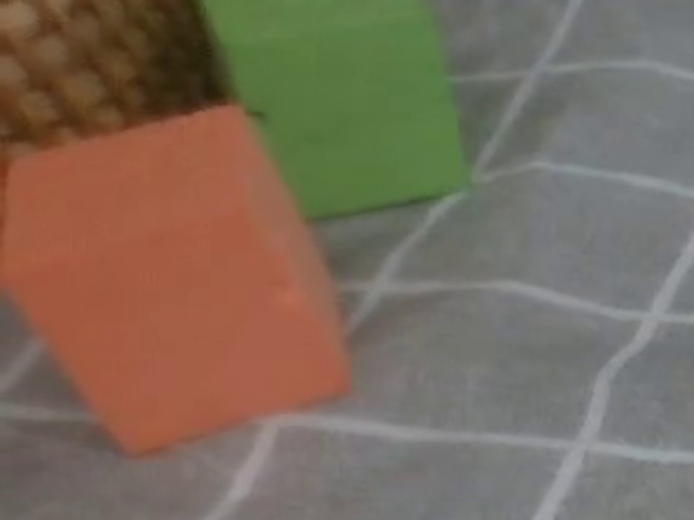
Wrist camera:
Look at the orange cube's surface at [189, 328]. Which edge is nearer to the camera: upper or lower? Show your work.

Normal (right, down, forward): [0.22, 0.52, -0.83]
Result: upper

